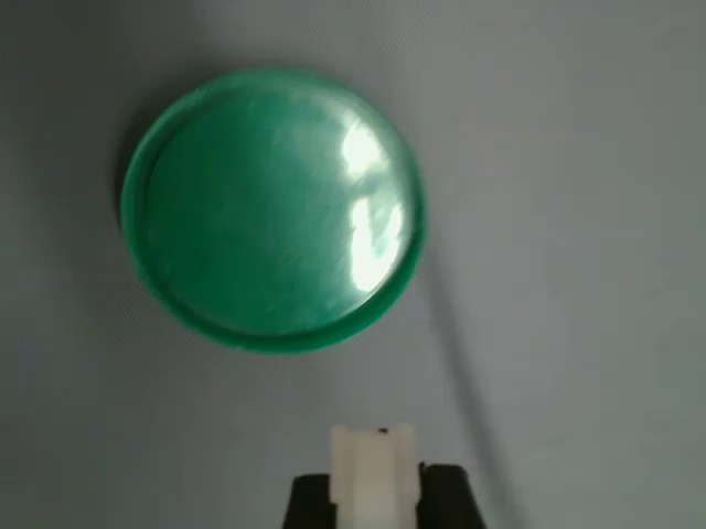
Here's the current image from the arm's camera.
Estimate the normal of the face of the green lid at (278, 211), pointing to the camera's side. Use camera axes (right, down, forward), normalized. [0.08, 0.35, -0.93]
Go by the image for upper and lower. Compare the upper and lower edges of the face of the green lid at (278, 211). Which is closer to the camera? upper
